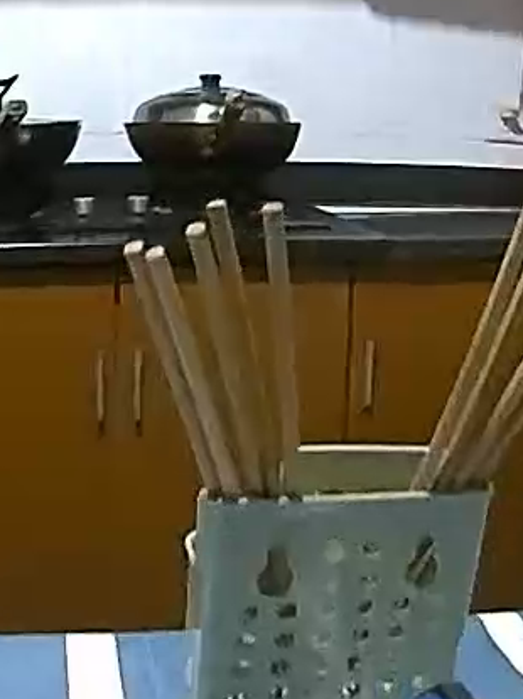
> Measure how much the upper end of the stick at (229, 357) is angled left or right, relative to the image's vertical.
Left by 12°.
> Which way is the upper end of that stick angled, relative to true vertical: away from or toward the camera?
Toward.
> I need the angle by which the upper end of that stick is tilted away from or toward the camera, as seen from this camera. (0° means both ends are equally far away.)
Toward by 41°.
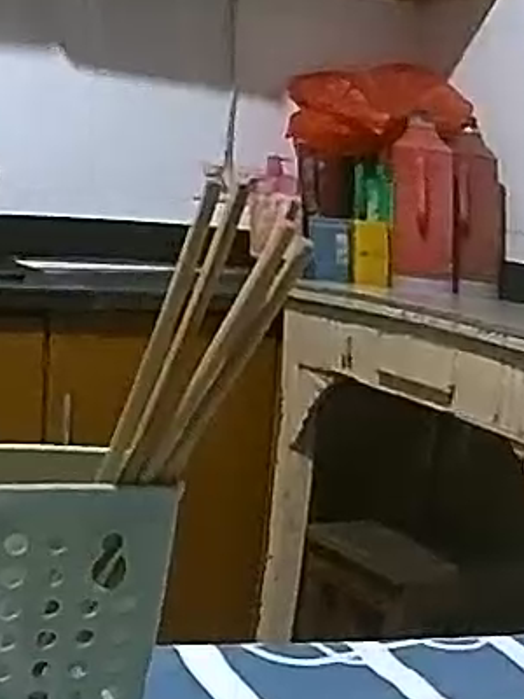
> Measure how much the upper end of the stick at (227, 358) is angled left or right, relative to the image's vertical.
Right by 30°.
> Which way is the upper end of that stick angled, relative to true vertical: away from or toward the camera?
Toward.
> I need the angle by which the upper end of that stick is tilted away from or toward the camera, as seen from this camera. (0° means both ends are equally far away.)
Toward by 16°.
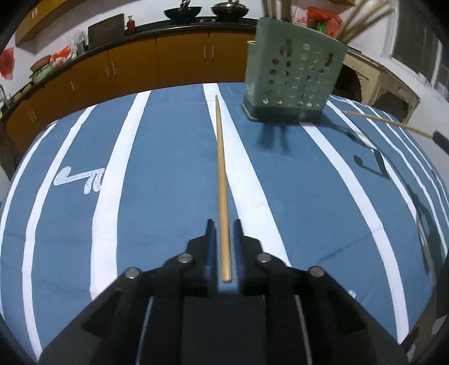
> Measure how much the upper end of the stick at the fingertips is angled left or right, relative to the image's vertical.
Left by 3°.
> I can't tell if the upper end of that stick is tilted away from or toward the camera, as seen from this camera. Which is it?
Away.
